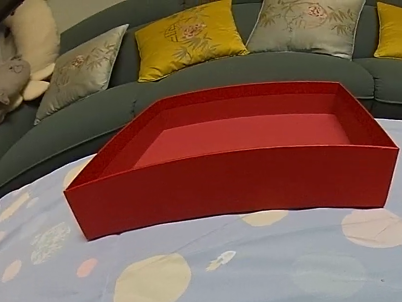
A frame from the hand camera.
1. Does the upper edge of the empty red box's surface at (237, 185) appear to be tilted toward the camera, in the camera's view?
yes
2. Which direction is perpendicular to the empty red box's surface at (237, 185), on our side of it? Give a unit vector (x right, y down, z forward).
[-0.16, 0.41, -0.90]
